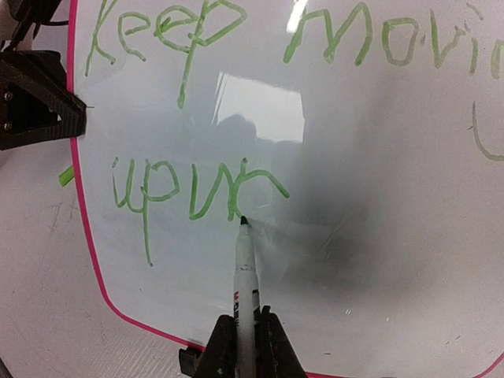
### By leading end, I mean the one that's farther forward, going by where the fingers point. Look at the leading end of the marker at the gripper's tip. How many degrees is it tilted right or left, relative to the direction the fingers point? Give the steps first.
Ends: upper 243,216; lower 248,377
Axis, lower to upper (right, down, forward): [-0.04, -0.49, 0.87]
Fingers: [-0.02, -0.44, 0.90]
Result: 1 deg left

